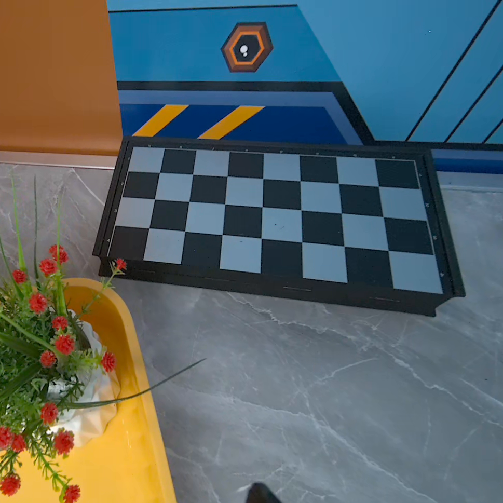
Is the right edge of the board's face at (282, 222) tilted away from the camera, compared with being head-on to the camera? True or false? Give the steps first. Normal (right, down, forward): x=0.18, y=-0.57, z=-0.80
Result: true
